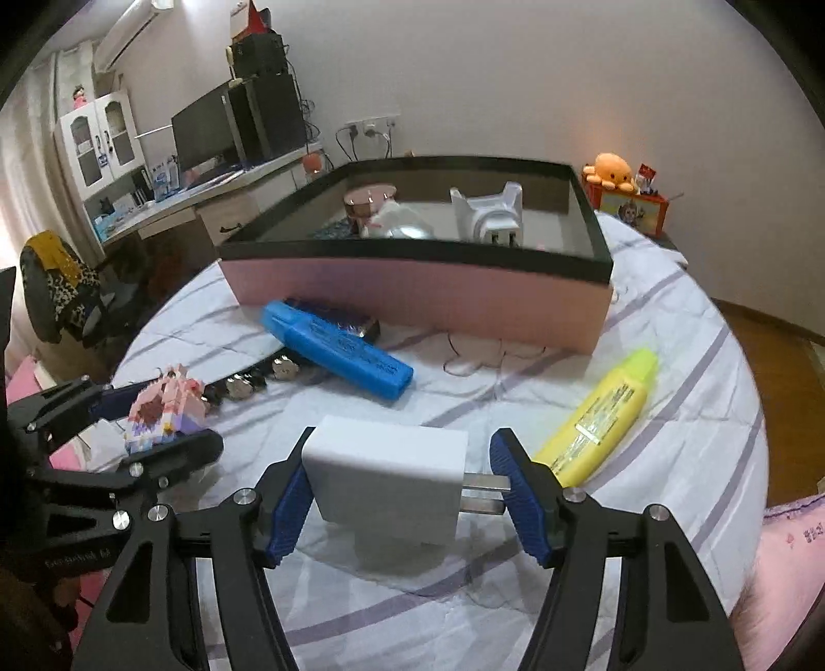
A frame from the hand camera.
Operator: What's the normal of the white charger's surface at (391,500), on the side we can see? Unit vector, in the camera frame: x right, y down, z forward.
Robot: (-0.18, 0.37, -0.91)
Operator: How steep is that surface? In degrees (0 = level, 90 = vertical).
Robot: 70 degrees
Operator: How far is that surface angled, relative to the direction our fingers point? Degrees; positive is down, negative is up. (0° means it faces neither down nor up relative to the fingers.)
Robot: 11
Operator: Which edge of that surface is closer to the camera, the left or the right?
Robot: Right
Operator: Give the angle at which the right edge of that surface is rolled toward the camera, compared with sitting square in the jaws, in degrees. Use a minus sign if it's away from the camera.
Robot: 11
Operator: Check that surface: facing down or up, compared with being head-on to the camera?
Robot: Down
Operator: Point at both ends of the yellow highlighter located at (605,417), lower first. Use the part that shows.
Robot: (551,480) and (652,349)
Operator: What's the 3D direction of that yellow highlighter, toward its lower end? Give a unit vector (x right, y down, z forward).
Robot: (-0.79, 0.52, -0.33)
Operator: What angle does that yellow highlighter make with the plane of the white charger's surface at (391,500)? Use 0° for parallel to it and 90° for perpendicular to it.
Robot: 39 degrees
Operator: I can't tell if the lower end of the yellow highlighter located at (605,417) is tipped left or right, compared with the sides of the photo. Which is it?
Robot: Left
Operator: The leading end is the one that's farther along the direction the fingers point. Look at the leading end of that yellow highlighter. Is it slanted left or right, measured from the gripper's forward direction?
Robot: Right
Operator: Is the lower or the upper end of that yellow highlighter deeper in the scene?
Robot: Upper
